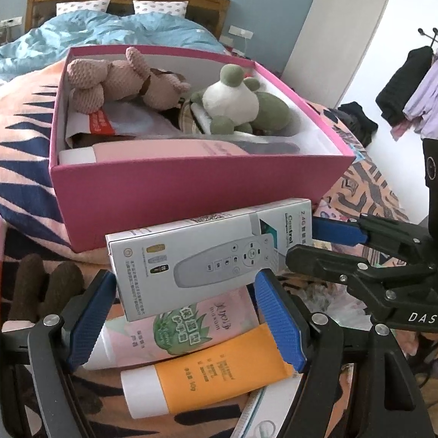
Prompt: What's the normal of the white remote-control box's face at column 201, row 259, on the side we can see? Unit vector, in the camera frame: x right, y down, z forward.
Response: [0.49, 0.01, -0.87]

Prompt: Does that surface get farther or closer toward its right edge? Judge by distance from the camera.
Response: Farther

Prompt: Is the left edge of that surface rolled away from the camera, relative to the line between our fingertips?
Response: No

